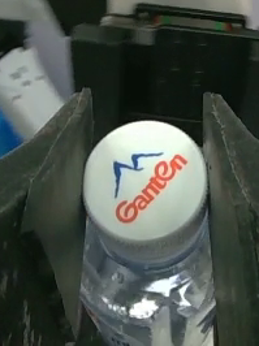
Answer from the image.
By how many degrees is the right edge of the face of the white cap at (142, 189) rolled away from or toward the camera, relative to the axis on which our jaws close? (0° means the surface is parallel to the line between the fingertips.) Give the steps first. Normal (right, down, forward): [-0.07, -0.33, -0.94]
Line between the fingertips: [1.00, 0.00, -0.10]
Result: Away by 1°
